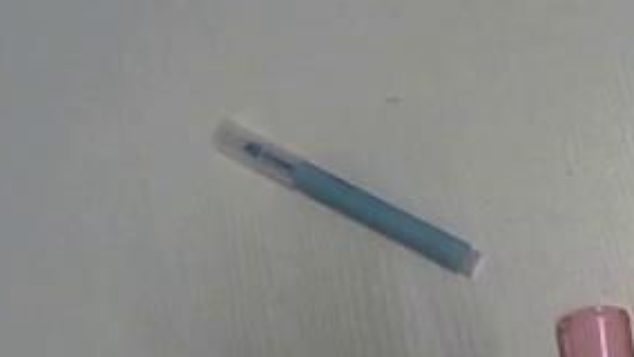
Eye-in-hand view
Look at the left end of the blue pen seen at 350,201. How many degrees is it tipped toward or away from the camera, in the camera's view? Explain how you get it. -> Ends: left 215,131; right 477,266
Axis, right to left (right, down, forward): x=-0.83, y=-0.42, z=0.38
Result: 20° away
